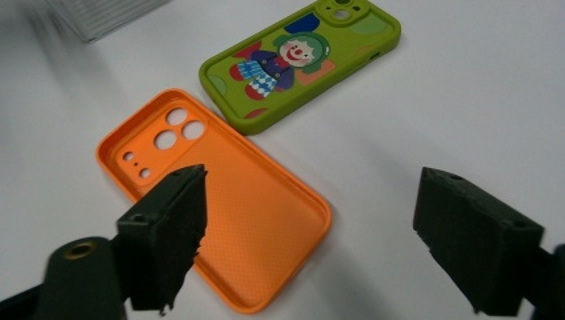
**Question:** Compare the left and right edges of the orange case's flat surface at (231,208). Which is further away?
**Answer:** the left edge

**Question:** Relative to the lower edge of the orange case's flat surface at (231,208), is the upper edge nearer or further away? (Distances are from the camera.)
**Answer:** further away

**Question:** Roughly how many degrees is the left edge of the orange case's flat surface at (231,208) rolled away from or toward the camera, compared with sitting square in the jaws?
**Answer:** away from the camera by 7 deg

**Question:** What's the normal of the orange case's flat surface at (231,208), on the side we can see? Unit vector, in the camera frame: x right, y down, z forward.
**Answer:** [-0.11, -0.45, -0.89]

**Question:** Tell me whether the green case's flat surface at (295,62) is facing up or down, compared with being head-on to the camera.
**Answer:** up

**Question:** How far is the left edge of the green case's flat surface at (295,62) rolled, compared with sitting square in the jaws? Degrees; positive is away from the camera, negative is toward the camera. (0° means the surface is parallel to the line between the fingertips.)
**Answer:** 7

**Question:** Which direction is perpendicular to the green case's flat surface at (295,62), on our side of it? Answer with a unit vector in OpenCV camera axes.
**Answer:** [-0.11, -0.47, -0.88]

